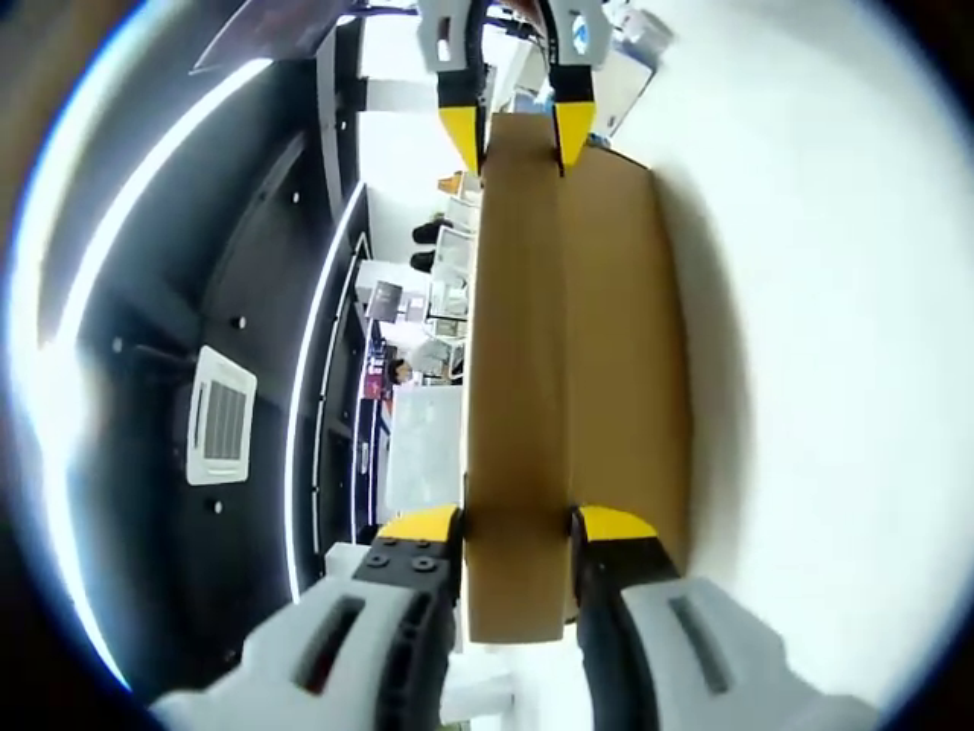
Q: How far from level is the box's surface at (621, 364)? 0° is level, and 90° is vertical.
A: 86°
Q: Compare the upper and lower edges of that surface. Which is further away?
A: upper
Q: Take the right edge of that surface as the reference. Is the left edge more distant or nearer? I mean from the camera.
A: nearer
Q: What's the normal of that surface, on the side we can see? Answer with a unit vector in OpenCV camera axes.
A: x=0.27, y=-0.16, z=-0.95
